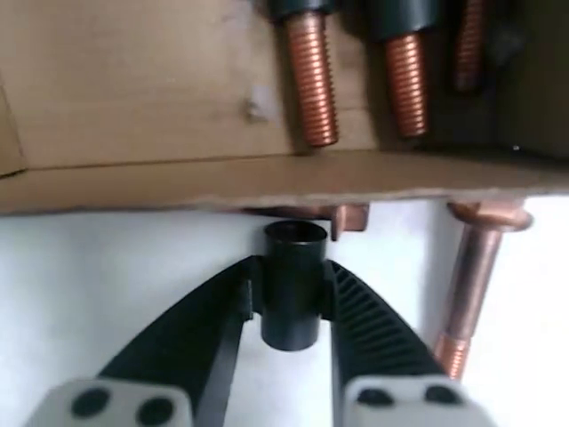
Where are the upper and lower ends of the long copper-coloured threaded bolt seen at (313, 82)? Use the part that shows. (302, 12) and (323, 146)
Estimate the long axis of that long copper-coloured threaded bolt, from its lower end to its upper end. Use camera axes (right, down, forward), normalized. x=-0.18, y=-0.96, z=-0.21
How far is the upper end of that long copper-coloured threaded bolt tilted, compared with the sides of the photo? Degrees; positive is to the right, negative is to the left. -9
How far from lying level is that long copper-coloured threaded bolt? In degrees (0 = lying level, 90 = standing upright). 3°.
